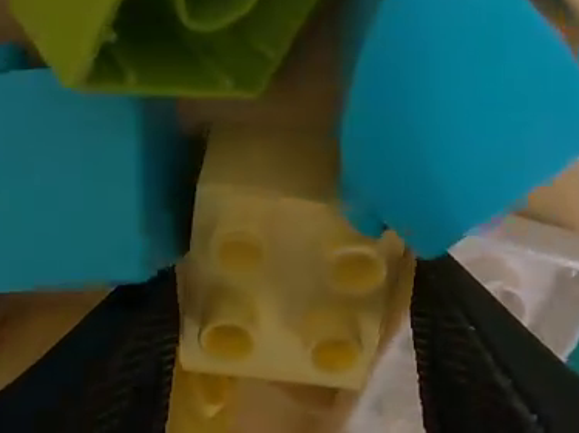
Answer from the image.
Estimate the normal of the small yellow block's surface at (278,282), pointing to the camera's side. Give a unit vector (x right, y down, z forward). [-0.10, 0.41, -0.91]
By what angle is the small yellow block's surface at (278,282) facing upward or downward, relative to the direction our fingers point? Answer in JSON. {"direction": "up", "degrees": 16}
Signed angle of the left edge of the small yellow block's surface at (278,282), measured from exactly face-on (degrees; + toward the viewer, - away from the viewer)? -8
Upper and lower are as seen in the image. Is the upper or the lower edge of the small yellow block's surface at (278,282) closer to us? The upper edge
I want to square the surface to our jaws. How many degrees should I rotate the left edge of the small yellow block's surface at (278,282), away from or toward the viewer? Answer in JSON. {"turn": "toward", "degrees": 5}
